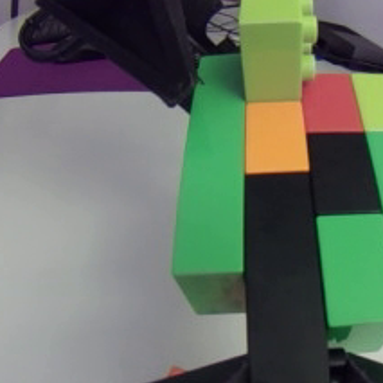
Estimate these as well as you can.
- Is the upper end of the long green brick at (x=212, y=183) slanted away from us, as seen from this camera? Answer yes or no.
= Yes.
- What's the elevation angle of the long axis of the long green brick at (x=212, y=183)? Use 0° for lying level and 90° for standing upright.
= 22 degrees.
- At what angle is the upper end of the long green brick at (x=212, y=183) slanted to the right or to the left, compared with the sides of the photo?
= 4 degrees right.
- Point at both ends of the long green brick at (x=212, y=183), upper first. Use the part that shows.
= (x=223, y=54) and (x=207, y=313)
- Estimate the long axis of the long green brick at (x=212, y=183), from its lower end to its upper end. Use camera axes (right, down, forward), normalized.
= x=0.07, y=-0.84, z=0.53
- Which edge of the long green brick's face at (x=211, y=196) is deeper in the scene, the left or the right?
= Left.
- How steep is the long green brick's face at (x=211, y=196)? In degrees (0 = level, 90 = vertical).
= 27 degrees.
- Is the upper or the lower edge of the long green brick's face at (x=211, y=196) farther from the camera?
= Upper.
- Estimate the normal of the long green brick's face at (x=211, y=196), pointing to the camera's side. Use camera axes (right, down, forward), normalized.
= x=-0.22, y=-0.54, z=-0.81
